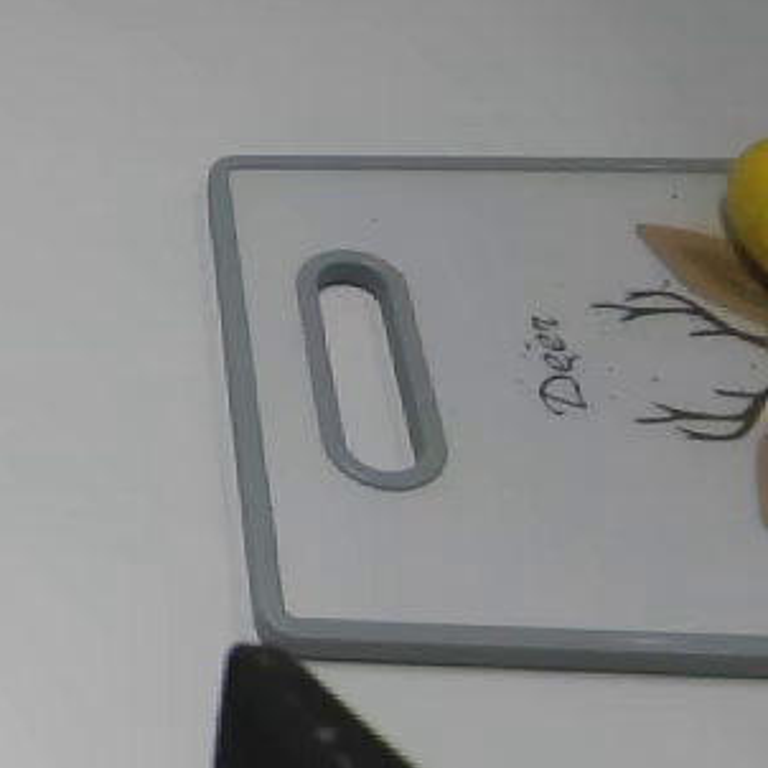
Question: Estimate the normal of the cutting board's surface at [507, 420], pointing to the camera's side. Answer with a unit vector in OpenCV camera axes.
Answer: x=0.21, y=-0.65, z=-0.73

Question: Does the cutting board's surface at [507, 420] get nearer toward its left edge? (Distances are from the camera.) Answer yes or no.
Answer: yes

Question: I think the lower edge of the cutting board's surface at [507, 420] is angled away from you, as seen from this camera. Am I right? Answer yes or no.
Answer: no

